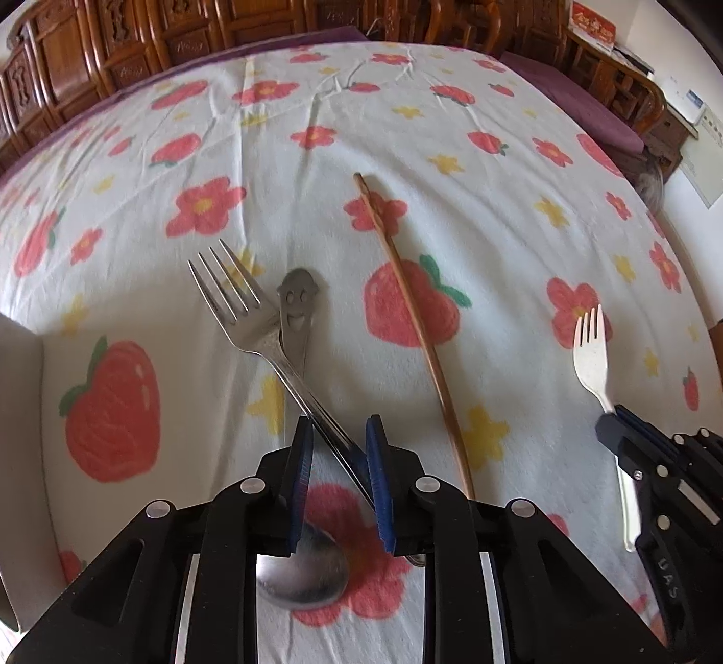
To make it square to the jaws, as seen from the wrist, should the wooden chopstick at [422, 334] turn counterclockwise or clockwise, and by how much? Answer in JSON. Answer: {"turn": "CW", "degrees": 17}
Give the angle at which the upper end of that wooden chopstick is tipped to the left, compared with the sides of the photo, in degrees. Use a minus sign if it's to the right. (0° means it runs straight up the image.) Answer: 20
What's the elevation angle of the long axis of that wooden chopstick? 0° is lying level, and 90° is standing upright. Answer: 1 degree
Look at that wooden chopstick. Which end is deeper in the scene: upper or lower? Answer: The upper end
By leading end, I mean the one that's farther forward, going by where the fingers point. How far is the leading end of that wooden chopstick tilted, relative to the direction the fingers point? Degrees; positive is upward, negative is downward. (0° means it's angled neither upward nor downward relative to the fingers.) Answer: 56
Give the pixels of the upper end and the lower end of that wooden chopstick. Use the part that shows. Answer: [355, 173] and [472, 500]
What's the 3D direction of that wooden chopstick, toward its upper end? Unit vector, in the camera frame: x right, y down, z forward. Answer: (-0.27, -0.90, 0.33)
